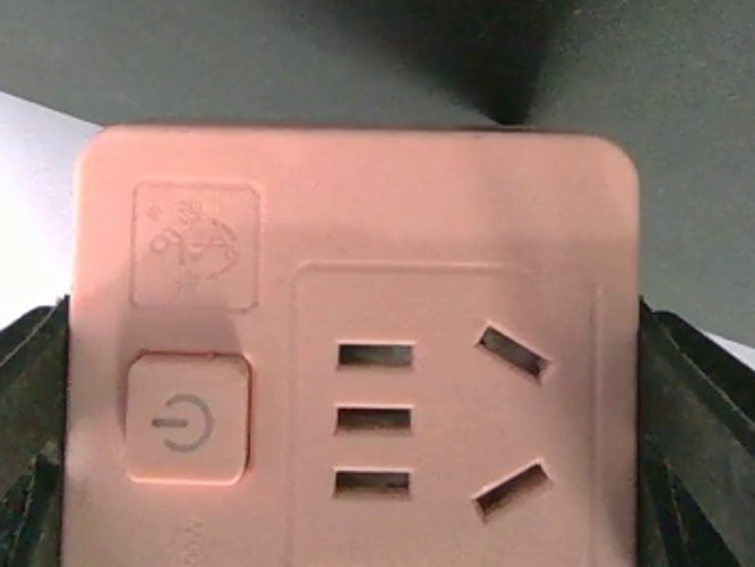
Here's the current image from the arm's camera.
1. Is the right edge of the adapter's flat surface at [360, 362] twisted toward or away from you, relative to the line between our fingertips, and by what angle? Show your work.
Normal (right, down, forward): [0.02, 0.11, -0.99]
Line between the fingertips: [1.00, 0.00, 0.02]
Result: 0 deg.
